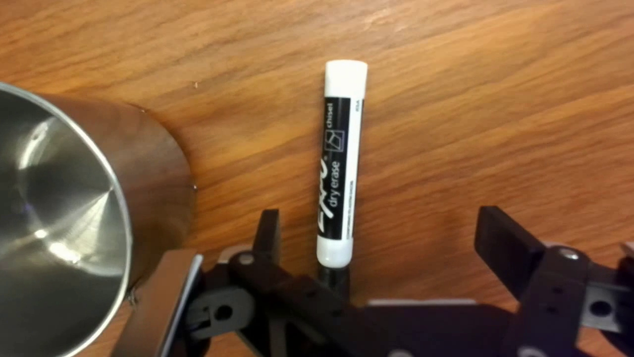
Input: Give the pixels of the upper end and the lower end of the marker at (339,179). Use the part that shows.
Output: (347,59) and (331,298)
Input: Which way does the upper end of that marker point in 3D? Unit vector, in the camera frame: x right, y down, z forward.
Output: (0.05, -0.98, -0.18)
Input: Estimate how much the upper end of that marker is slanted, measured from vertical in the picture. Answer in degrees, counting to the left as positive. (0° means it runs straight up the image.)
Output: -4
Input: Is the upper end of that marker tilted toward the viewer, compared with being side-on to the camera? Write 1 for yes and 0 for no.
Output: 1
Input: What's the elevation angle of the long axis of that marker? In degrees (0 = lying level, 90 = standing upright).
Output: 1°
